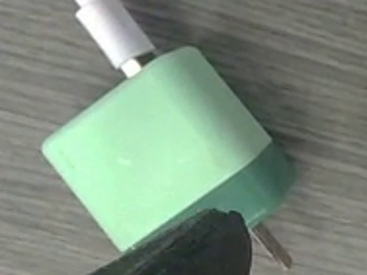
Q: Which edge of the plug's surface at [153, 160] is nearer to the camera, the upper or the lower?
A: the upper edge
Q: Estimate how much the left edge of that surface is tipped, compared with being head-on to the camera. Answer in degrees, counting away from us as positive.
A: 21
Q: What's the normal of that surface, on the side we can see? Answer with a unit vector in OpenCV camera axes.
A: (-0.33, 0.20, -0.92)
